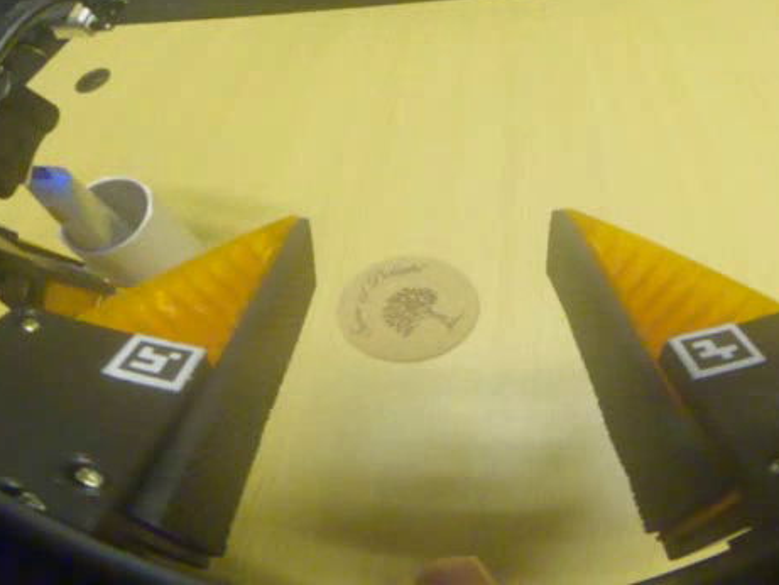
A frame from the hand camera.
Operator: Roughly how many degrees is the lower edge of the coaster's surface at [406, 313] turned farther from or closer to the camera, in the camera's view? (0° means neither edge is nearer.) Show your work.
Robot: Normal (right, down, forward): [-0.25, -0.38, -0.89]
Result: closer to the camera by 20°
